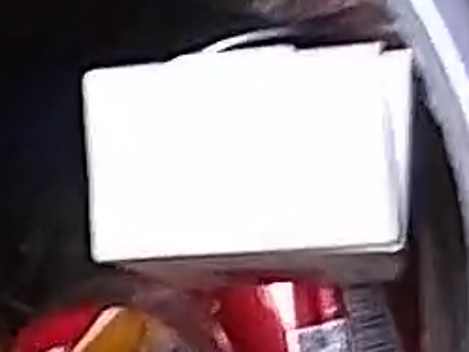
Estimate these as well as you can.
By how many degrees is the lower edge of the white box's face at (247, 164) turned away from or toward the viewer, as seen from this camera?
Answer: Toward by 5°
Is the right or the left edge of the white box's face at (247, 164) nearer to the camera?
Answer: Right
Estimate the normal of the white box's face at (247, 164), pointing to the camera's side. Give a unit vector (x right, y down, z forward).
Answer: x=-0.18, y=-0.07, z=-0.98
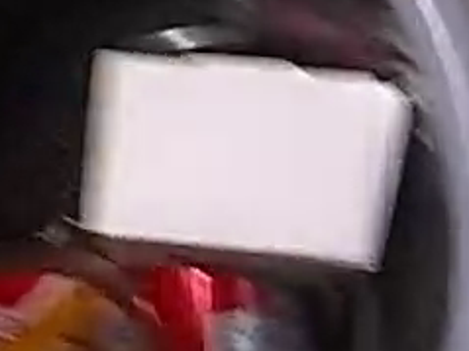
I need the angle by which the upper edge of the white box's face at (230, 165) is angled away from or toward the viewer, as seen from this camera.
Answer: Away by 6°
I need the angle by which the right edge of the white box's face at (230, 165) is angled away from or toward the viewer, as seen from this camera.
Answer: Away by 1°
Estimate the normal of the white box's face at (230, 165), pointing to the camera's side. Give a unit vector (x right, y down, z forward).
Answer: x=0.01, y=-0.10, z=-0.99
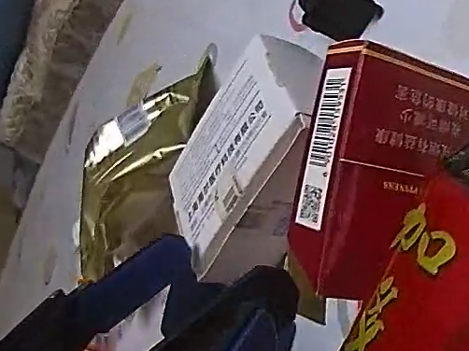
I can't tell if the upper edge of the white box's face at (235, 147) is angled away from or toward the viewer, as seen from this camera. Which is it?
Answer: Away
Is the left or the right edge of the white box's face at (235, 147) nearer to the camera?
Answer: Right
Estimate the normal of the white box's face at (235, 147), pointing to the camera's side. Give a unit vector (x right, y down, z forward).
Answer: x=-0.84, y=-0.20, z=-0.51
